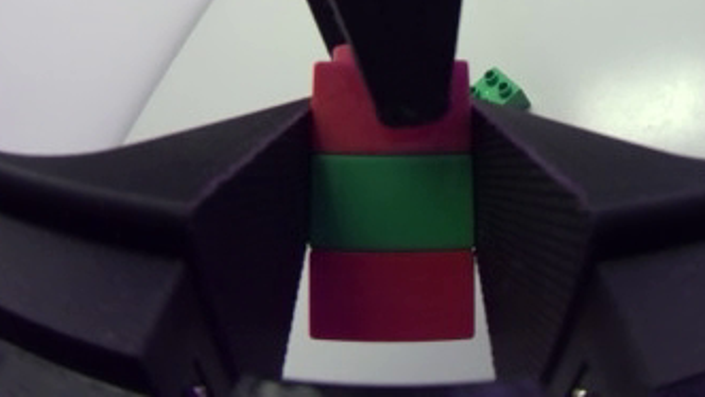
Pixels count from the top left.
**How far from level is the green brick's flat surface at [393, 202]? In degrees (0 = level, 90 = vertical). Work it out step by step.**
Normal (right, down, forward): (-0.06, 0.14, -0.99)
Up: (-0.57, -0.42, -0.71)
Result: 48°

